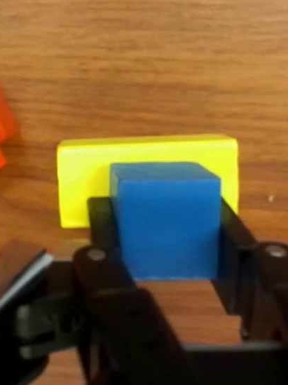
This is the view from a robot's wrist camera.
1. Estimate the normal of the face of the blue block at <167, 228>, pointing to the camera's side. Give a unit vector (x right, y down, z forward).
(0.09, 0.29, -0.95)
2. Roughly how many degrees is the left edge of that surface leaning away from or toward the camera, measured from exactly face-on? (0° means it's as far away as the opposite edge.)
toward by 8 deg
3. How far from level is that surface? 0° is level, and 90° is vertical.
6 deg
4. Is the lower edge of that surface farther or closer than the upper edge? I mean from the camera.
farther
